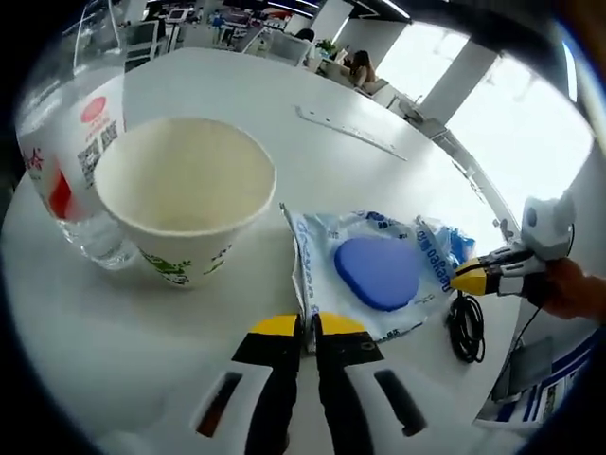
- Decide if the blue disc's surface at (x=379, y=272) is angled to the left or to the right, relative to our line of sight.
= To the right.
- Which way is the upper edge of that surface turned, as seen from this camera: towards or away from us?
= Away from us.
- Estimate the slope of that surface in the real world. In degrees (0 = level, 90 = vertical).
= 2°.
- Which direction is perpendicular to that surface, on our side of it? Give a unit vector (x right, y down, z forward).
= [0.36, -0.54, -0.76]
